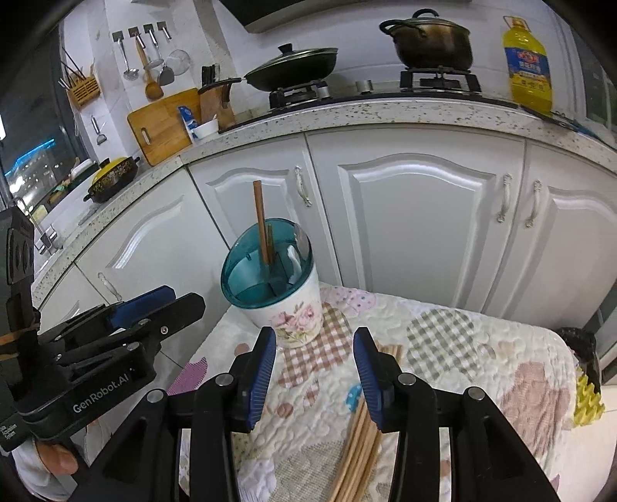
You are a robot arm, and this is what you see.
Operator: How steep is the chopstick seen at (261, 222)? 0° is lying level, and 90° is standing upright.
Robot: 65°
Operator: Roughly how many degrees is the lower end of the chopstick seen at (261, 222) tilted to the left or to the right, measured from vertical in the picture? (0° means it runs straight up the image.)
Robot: 6° to the right
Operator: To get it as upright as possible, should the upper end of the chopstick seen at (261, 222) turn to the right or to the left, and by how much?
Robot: turn it 18° to the left
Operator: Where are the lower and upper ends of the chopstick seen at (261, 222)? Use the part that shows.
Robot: (266, 264) and (257, 180)
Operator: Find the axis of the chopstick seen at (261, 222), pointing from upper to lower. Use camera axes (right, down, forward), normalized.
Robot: x=0.07, y=0.96, z=0.26
